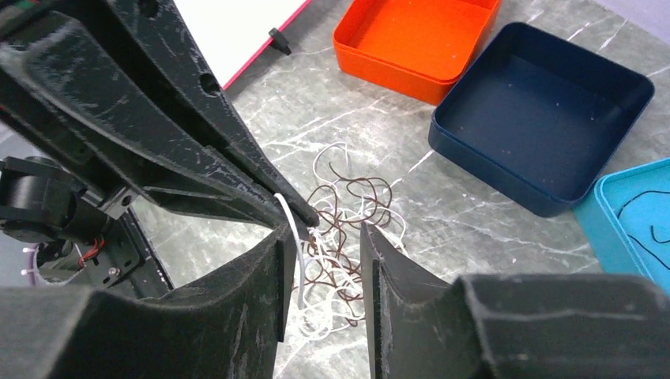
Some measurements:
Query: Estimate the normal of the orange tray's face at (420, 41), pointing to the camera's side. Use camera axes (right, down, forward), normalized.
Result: [-0.18, -0.32, -0.93]
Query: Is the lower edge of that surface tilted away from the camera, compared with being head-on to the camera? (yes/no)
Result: No.
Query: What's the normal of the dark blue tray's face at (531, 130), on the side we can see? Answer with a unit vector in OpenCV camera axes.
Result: [-0.18, -0.31, -0.93]
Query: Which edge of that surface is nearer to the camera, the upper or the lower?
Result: The lower edge.
